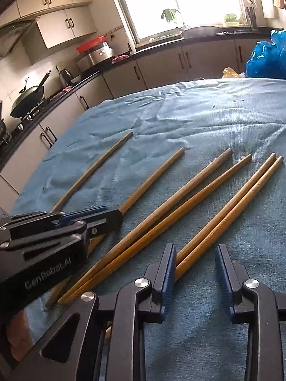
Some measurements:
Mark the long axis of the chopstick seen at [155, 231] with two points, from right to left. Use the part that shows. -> [251, 155] and [62, 306]
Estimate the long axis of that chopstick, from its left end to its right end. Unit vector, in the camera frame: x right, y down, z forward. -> [0.80, -0.60, 0.06]
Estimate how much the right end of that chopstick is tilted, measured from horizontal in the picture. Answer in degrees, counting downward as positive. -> -39
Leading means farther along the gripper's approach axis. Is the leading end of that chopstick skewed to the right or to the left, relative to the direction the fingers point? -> to the right
